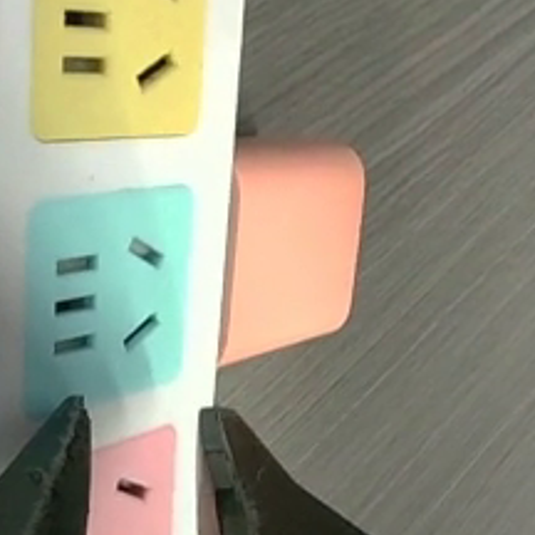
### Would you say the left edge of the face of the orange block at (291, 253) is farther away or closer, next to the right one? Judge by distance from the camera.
closer

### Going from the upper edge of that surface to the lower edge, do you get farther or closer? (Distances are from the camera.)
farther

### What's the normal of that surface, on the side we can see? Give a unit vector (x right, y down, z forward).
x=0.78, y=0.21, z=-0.59

